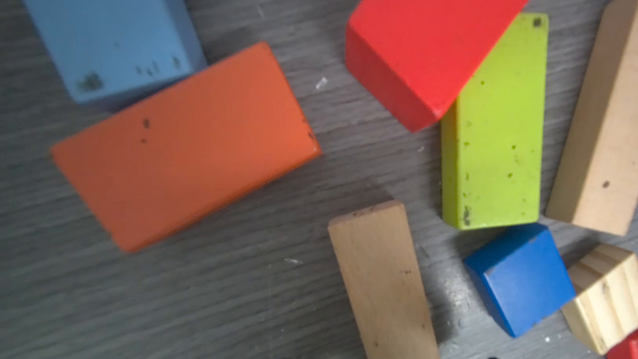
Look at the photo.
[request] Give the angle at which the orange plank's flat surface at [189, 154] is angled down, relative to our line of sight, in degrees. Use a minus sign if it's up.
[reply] 0
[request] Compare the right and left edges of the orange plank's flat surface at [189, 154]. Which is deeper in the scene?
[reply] the left edge
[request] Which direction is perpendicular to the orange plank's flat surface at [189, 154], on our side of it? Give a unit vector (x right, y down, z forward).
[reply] (-0.09, 0.05, -0.99)
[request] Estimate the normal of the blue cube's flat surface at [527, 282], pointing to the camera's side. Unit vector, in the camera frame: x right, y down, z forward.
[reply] (-0.10, 0.03, -0.99)
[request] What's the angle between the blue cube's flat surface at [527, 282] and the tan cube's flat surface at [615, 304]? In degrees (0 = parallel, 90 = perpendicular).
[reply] 1°
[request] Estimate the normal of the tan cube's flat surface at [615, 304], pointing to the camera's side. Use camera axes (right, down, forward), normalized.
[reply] (-0.10, 0.04, -0.99)
